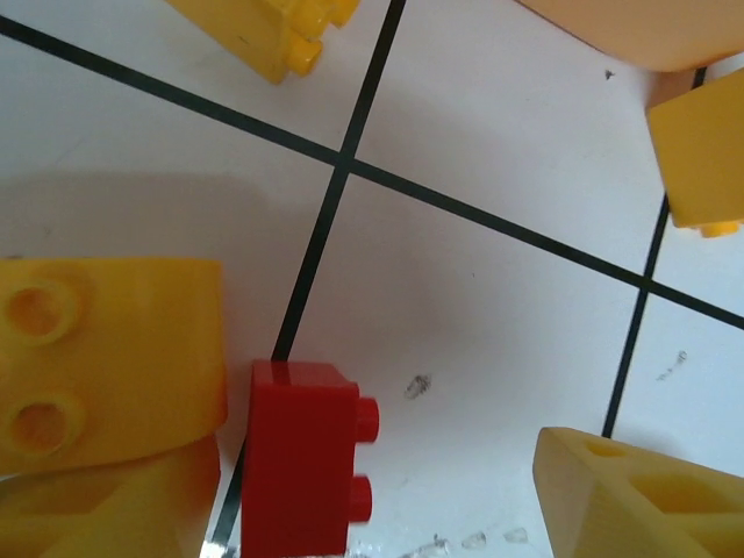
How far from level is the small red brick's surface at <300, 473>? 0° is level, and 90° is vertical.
1°
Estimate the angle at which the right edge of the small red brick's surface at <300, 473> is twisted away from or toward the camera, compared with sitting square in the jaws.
16° away
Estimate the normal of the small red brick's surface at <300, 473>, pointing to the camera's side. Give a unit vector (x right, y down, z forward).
[0.26, -0.01, -0.96]
